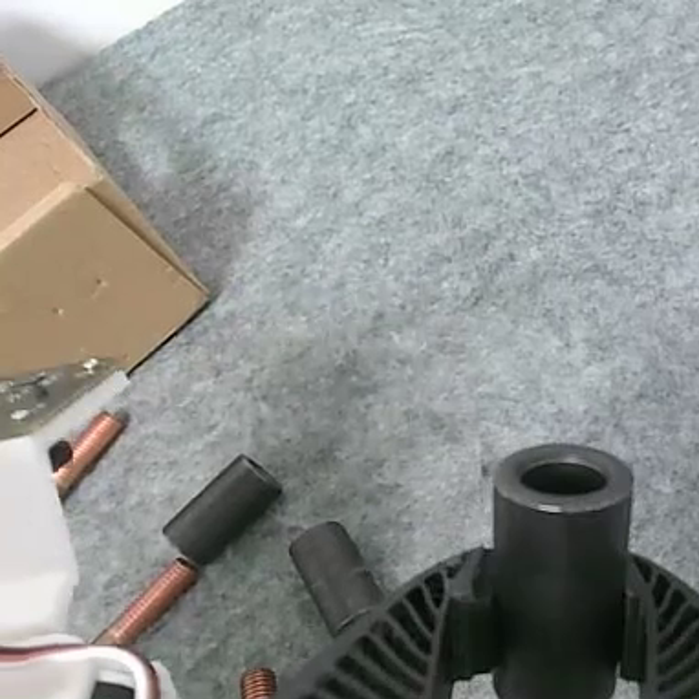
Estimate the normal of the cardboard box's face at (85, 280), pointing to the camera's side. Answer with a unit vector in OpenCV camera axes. x=0.52, y=0.56, z=-0.64
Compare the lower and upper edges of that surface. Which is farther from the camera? The lower edge
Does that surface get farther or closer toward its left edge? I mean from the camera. Closer
